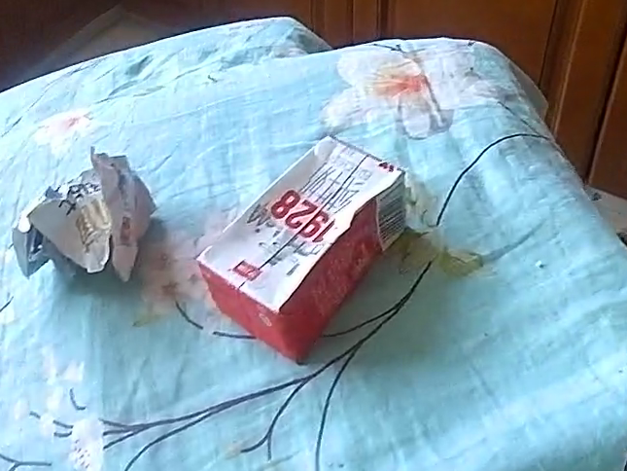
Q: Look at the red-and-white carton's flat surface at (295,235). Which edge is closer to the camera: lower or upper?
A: The lower edge.
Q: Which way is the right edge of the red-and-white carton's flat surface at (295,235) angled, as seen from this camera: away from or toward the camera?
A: Toward the camera.
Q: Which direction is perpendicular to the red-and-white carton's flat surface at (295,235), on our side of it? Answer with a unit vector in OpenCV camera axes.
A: (-0.17, -0.70, -0.70)
